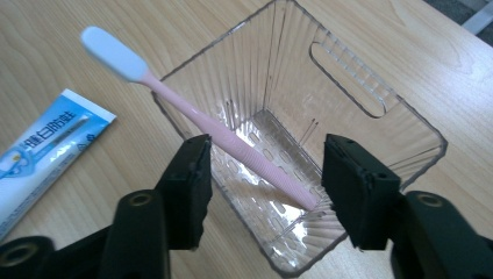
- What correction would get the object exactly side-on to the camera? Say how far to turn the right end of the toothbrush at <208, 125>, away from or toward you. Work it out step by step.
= Ends: right <314, 206>; left <84, 30>
Axis, left to right (right, down, forward): (0.67, 0.54, 0.51)
Result: turn it toward me by 30°
